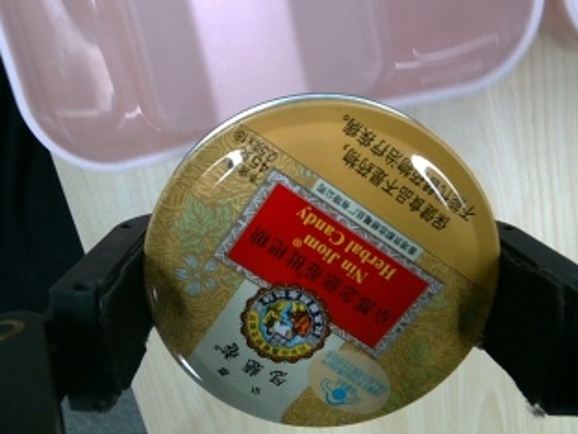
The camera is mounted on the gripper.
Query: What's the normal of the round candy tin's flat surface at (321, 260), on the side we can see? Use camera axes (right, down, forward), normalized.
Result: [0.02, 0.27, -0.96]
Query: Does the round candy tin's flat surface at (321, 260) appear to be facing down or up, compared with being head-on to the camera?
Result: down
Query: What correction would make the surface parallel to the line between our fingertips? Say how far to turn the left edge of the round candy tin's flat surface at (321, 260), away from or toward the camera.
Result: turn it 1 degree toward the camera
